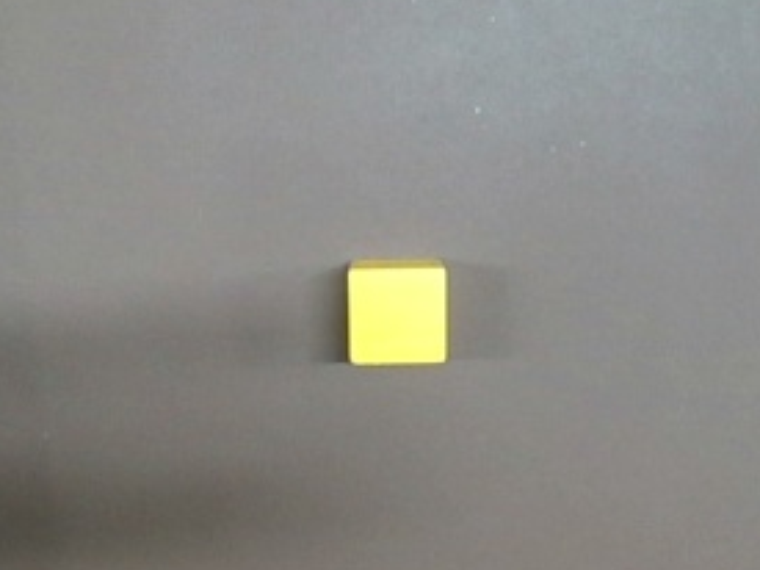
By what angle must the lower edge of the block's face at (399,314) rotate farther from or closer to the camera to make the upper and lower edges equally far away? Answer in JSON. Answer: {"turn": "closer", "degrees": 5}
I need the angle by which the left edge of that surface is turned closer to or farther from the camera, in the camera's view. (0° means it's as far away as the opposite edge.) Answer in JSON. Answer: {"direction": "farther", "degrees": 4}
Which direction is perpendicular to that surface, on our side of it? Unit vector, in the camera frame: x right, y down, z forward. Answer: [-0.09, 0.05, -0.99]
